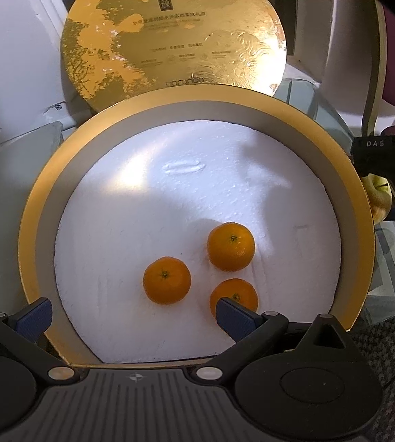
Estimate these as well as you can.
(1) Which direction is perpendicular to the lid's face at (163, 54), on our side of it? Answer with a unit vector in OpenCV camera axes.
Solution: (0.05, 0.33, -0.94)
